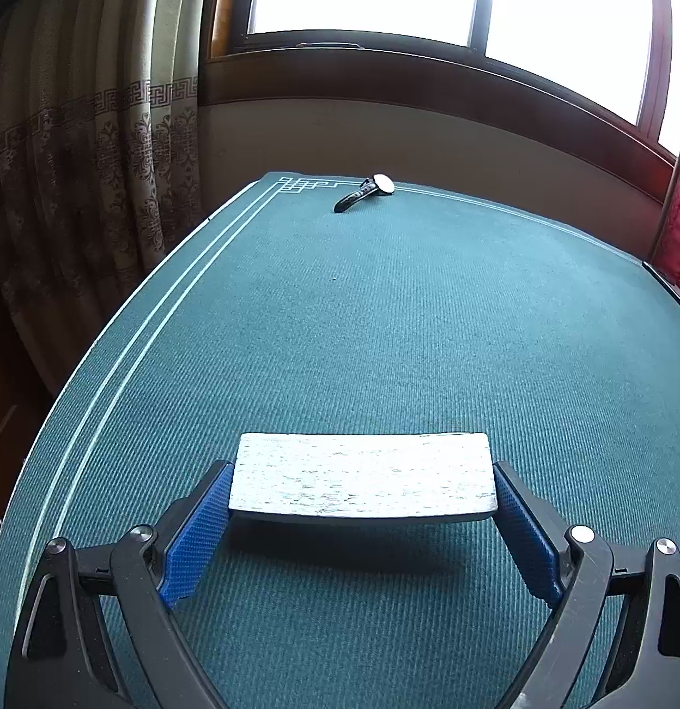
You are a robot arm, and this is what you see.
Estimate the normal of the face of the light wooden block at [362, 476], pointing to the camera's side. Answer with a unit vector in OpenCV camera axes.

[-0.11, -0.65, -0.75]

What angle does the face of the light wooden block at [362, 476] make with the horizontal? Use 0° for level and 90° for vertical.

10 deg

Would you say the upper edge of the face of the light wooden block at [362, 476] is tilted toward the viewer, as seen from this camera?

No

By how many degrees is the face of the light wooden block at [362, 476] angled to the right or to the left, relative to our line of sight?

Left by 3 deg

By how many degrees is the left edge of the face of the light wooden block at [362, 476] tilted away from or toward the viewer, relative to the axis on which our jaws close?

Away by 4 deg

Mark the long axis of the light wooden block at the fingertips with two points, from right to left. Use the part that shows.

[496, 473] and [230, 474]

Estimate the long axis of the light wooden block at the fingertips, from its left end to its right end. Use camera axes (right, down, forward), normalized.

[0.99, -0.03, -0.12]

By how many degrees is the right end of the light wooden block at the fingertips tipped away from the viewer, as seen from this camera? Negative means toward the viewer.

-4

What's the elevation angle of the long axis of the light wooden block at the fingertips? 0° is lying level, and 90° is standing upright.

9 deg

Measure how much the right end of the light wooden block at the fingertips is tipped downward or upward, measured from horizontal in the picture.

0 deg

